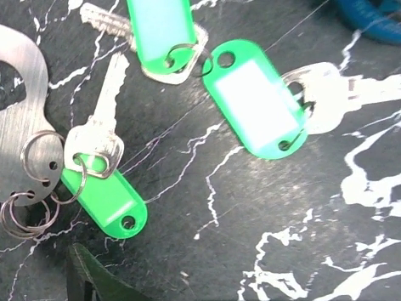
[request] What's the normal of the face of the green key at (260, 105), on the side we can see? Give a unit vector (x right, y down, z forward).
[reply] x=-0.03, y=0.06, z=-1.00
